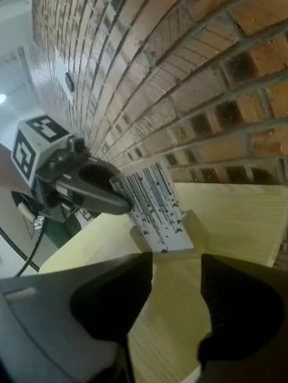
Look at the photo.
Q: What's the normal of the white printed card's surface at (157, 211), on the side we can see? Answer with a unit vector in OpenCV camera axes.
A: x=-0.47, y=0.34, z=-0.82
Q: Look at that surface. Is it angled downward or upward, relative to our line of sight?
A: Down.
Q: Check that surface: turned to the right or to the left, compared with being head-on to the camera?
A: Left.
